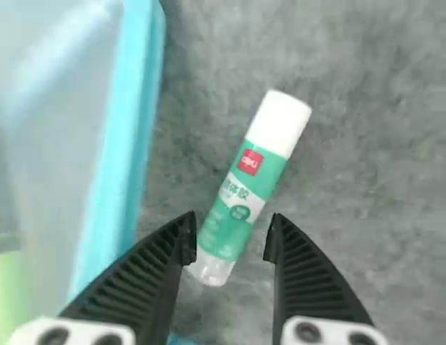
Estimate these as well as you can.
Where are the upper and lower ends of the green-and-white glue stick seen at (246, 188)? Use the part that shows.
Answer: (291, 96) and (201, 282)
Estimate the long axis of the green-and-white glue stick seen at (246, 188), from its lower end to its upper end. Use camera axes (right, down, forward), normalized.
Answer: x=0.42, y=-0.90, z=-0.10
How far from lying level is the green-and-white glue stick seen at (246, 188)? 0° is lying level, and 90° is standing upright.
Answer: 0 degrees
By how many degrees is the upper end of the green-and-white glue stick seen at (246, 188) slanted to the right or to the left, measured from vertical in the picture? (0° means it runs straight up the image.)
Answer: Right by 26 degrees
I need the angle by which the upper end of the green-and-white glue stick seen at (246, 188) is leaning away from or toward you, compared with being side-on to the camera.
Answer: Toward by 7 degrees
